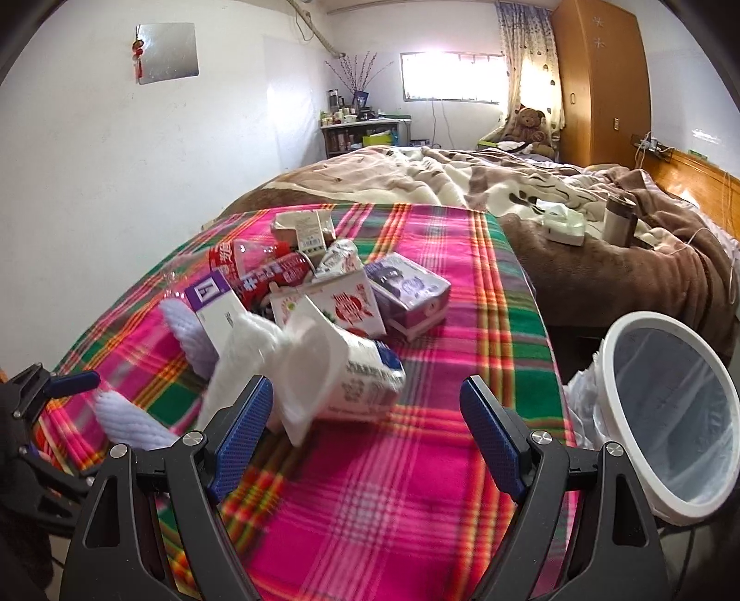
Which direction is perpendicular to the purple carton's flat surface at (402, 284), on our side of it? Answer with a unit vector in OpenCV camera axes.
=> [-0.02, -0.79, -0.62]
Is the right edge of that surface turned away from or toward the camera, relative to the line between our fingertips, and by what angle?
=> toward the camera by 2 degrees
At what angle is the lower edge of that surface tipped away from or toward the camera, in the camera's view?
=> toward the camera by 55 degrees
